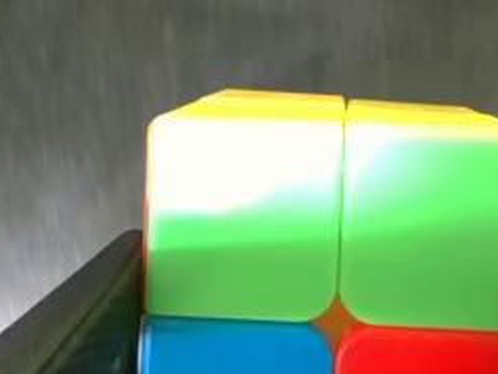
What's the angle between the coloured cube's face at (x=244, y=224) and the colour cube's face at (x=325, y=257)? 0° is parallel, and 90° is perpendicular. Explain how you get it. Normal (right, down, forward): x=-0.17, y=0.15, z=-0.97
Other normal: x=-0.15, y=0.14, z=-0.98
Result: 1°
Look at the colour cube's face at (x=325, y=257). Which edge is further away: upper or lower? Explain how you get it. Normal (right, down, forward): x=-0.15, y=0.14, z=-0.98
Result: lower
